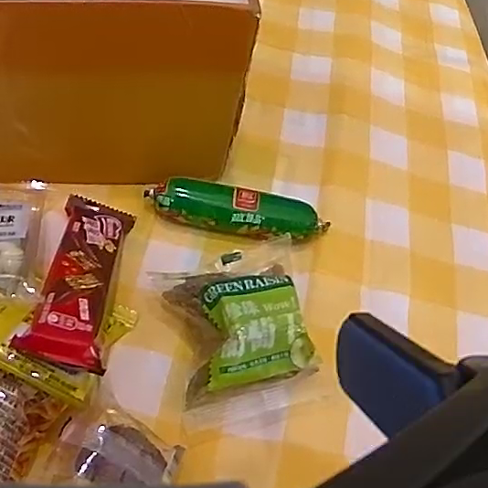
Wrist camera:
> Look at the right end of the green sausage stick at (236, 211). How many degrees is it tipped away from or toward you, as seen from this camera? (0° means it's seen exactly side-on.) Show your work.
Ends: right (328, 226); left (145, 194)
Axis, left to right (right, down, forward): (0.98, 0.17, 0.10)
Result: 5 deg away from me
